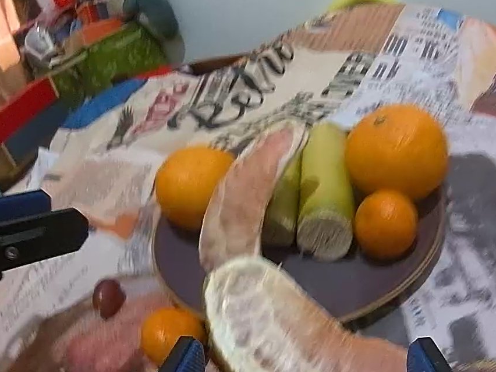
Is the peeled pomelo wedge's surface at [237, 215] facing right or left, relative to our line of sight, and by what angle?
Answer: Left by 31 degrees
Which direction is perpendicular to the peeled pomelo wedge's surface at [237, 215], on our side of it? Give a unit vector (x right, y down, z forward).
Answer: [-0.48, -0.19, -0.86]
